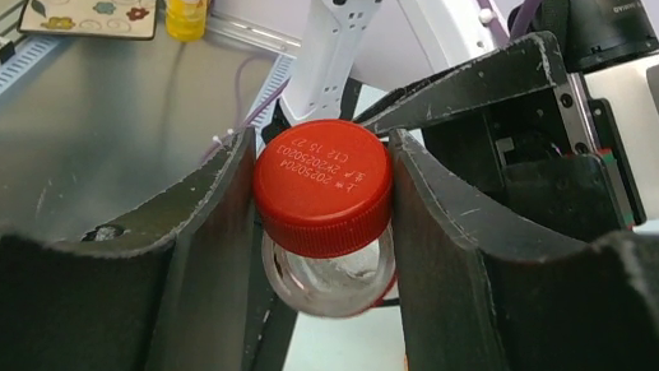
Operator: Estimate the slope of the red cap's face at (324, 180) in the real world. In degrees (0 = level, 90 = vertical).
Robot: 22 degrees
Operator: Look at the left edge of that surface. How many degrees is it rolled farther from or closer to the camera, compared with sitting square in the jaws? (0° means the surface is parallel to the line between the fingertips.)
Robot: 7 degrees farther
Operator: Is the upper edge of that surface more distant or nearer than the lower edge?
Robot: more distant
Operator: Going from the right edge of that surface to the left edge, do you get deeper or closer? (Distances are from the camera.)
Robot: deeper
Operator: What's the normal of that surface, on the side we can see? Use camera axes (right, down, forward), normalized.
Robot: [-0.14, -0.61, -0.78]
